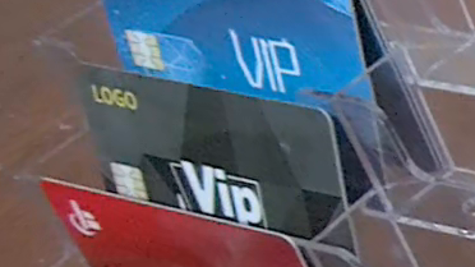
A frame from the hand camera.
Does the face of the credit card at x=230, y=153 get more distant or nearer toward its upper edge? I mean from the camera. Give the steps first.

Normal (right, down, forward): x=-0.85, y=0.12, z=-0.51
Result: Nearer

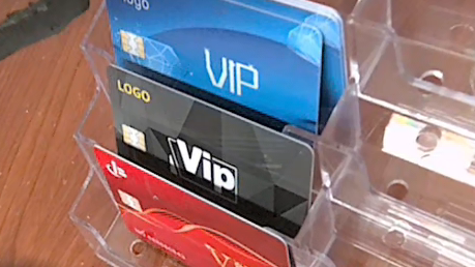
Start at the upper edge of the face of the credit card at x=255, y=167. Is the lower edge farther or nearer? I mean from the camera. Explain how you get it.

Normal (right, down, forward): x=-0.56, y=0.42, z=-0.71
Result: Farther

